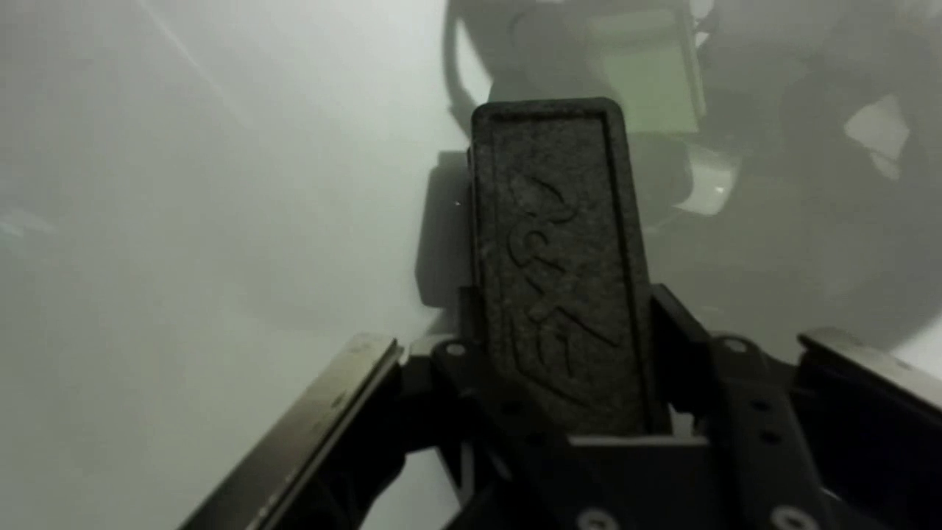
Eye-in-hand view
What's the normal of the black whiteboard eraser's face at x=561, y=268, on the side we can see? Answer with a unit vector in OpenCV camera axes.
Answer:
(0.04, -0.33, -0.94)
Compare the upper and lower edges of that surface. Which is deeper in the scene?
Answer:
upper
